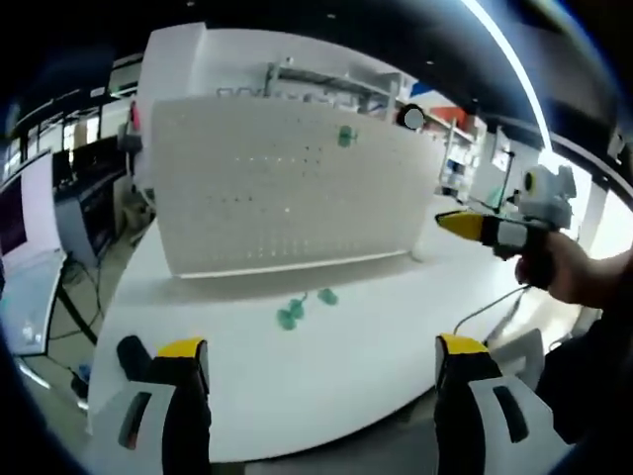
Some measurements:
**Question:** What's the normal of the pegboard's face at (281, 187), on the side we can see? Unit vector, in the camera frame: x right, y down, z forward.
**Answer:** x=0.37, y=0.49, z=-0.79

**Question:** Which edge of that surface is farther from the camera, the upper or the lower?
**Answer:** the lower edge

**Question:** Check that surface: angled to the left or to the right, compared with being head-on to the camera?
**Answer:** to the right

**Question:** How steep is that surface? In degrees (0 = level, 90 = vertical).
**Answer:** 90 degrees

